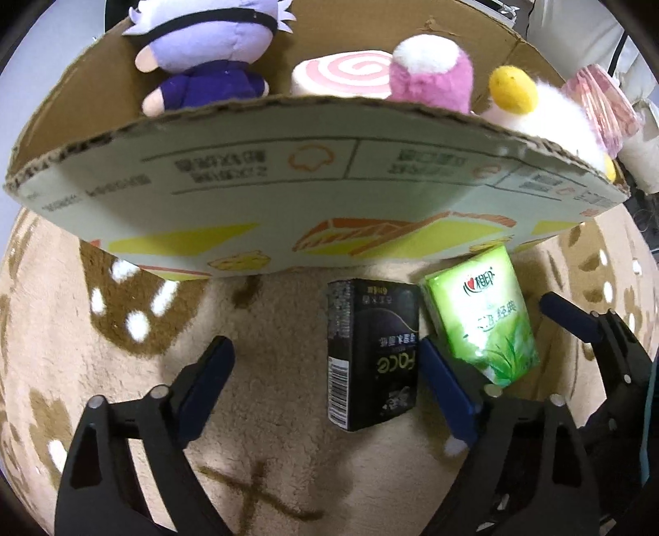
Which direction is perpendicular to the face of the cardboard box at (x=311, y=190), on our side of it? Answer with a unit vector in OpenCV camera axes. x=0.11, y=0.97, z=-0.20
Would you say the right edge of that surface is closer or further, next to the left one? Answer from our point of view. further
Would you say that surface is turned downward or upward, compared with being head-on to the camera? down
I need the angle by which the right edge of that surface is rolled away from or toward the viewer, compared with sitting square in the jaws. 6° away
